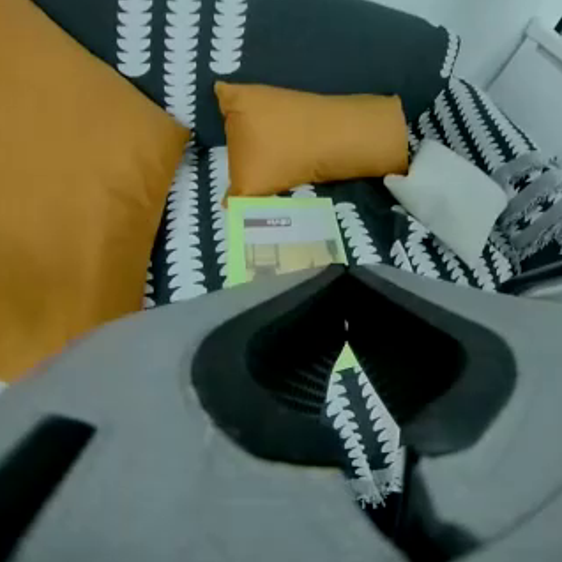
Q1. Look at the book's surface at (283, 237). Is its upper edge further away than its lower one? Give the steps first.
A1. Normal (right, down, forward): (0.13, -0.21, -0.97)
Result: yes

